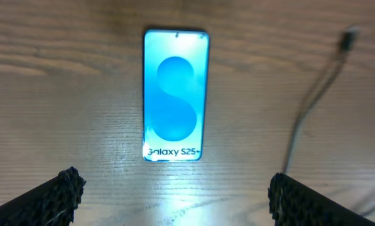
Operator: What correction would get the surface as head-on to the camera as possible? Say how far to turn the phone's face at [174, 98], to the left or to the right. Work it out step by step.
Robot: Normal (right, down, forward): x=0.15, y=0.24, z=-0.96
Result: Turn it left by 5 degrees.
